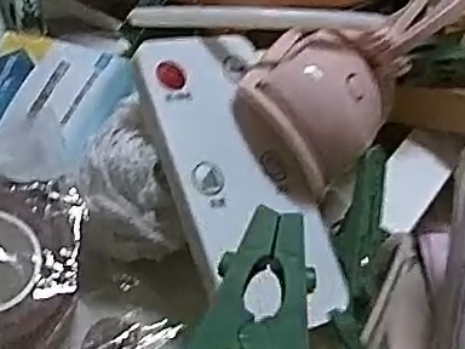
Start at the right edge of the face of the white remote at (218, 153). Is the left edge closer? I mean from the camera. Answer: Yes.
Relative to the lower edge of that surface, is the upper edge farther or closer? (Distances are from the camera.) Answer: Farther.
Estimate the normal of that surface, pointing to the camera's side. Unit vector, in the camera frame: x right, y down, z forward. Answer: (0.49, -0.38, -0.78)
